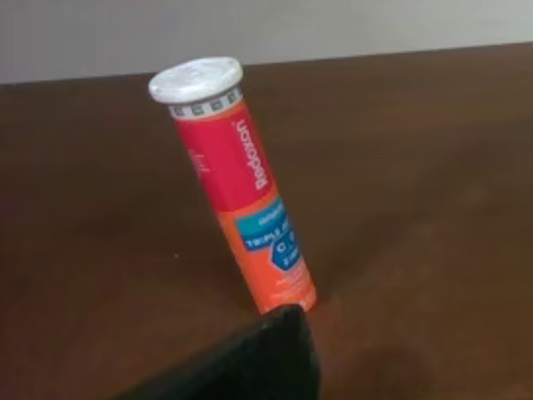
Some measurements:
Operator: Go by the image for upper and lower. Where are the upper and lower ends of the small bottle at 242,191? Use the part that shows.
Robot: 191,61 and 292,317
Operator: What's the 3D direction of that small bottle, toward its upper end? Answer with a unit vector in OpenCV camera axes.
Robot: [-0.27, -0.77, -0.58]
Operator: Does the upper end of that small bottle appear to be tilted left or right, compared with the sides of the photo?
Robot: Left.
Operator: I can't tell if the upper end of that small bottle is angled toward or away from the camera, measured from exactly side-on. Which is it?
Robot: Toward.
